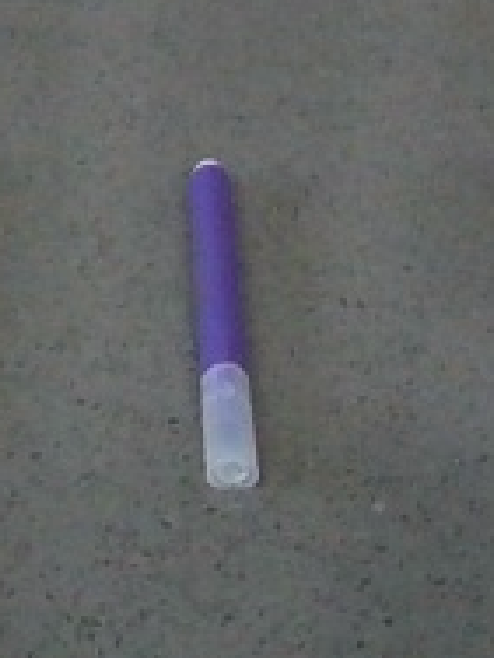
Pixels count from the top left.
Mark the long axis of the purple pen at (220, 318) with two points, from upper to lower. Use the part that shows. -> (208, 159) and (232, 486)
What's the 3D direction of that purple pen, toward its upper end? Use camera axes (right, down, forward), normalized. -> [-0.06, -0.73, 0.68]
